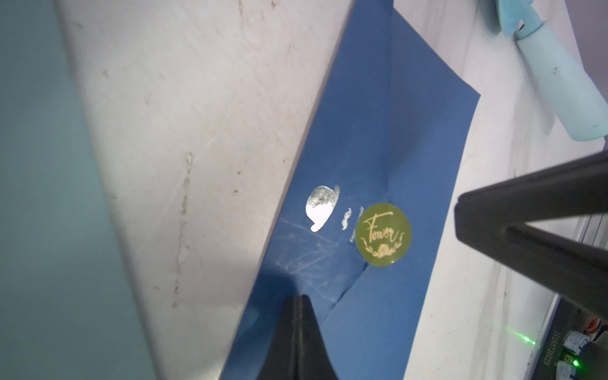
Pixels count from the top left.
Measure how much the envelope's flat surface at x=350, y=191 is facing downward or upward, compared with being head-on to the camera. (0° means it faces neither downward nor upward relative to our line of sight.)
4 degrees down
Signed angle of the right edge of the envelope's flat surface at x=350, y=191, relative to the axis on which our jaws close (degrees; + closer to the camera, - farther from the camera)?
-25
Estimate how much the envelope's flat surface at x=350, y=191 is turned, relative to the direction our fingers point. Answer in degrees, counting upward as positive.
24
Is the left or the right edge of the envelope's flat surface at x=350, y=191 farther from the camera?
right
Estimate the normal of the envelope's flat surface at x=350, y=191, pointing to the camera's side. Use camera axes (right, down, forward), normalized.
x=0.44, y=0.05, z=-0.90
